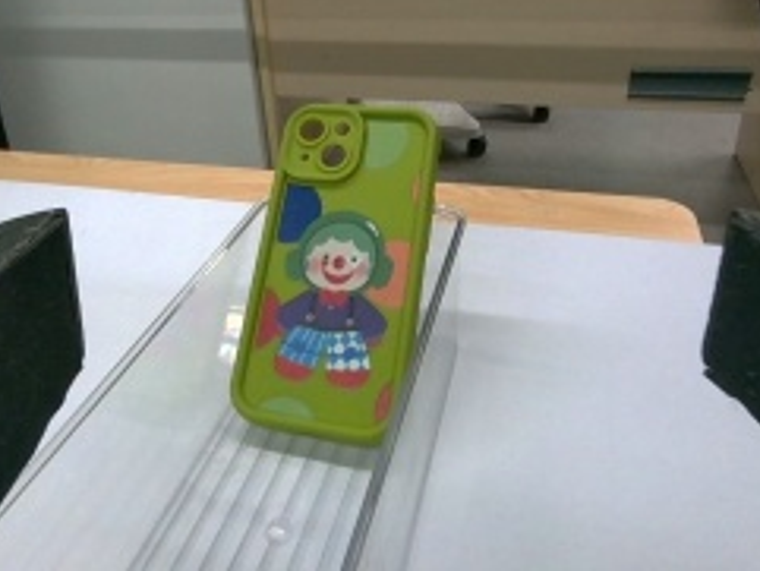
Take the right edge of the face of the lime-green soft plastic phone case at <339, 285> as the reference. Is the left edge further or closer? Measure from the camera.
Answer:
further
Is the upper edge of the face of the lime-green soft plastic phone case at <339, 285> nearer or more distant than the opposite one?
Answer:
more distant
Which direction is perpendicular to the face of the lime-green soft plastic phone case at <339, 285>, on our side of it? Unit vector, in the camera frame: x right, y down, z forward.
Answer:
[-0.20, -0.26, -0.94]
